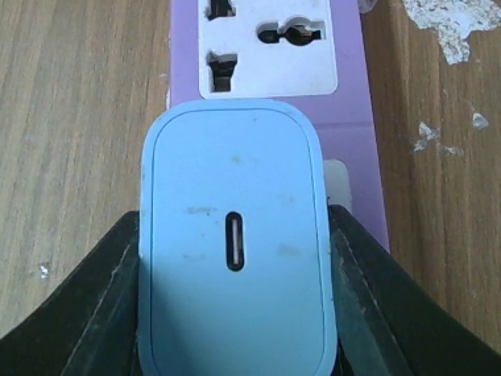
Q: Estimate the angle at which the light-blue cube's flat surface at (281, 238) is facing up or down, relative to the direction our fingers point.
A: Up by 45°
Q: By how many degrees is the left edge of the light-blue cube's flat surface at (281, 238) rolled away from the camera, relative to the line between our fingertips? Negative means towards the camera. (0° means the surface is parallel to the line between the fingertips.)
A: -1
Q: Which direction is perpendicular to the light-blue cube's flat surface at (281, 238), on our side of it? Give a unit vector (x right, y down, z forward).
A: (0.04, -0.08, -1.00)
